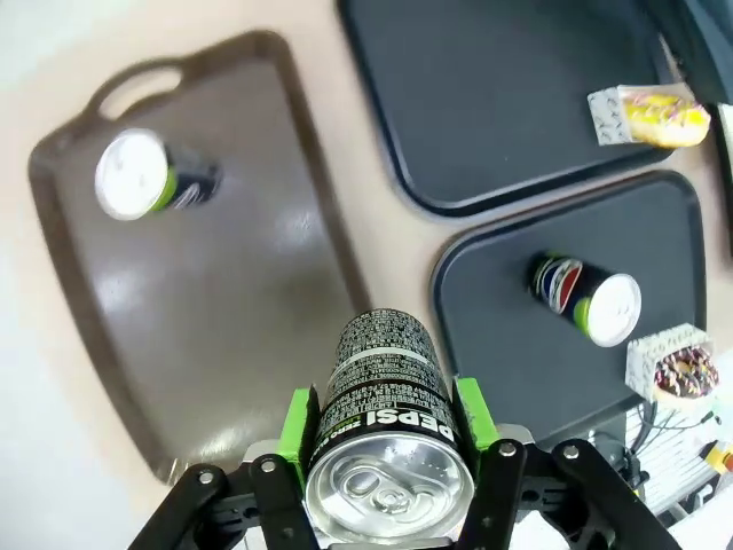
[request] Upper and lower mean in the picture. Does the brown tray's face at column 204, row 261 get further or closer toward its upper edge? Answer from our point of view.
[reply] Closer.
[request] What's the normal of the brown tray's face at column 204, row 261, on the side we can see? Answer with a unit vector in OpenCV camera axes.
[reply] (0.06, 0.22, -0.97)
